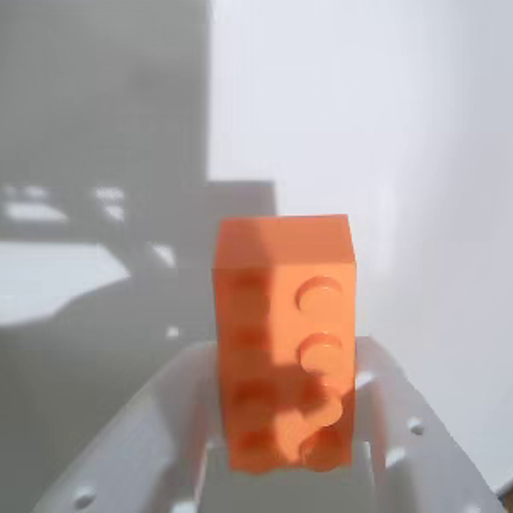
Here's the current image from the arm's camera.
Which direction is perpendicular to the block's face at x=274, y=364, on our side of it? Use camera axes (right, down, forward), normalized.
(-0.05, 0.39, -0.92)
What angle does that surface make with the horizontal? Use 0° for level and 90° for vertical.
11°
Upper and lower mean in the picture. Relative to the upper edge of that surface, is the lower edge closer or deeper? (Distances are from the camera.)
Deeper
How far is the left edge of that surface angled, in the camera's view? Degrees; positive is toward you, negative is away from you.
-2
